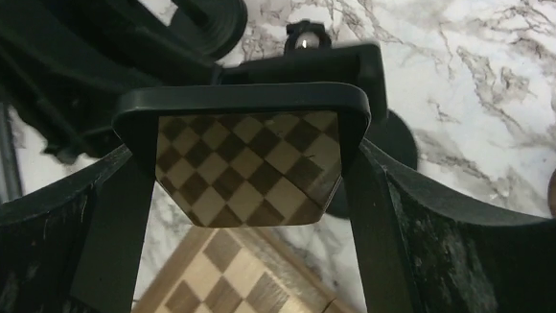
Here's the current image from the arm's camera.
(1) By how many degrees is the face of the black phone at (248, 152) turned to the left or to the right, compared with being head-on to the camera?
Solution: 0 degrees.
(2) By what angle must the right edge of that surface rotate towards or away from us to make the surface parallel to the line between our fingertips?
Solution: Turn it 1 degree towards us.
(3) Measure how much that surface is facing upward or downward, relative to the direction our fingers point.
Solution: 6 degrees downward.
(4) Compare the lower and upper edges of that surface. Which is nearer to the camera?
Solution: The upper edge.
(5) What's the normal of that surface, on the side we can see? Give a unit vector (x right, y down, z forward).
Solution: (0.04, 0.91, -0.40)
